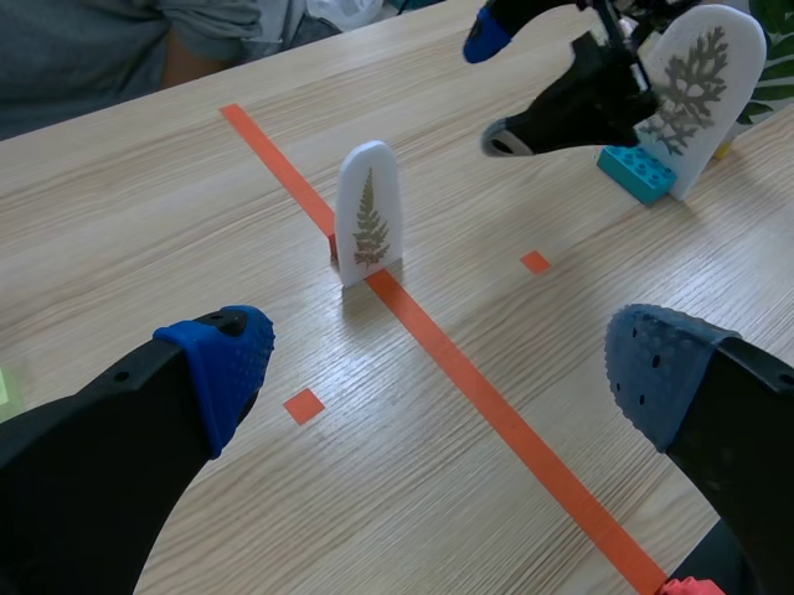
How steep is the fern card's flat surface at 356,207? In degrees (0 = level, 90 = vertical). 85 degrees
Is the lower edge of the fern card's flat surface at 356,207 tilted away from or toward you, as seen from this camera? away
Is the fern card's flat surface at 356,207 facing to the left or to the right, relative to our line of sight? right
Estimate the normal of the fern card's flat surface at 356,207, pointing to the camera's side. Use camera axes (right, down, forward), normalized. x=0.58, y=0.62, z=-0.53
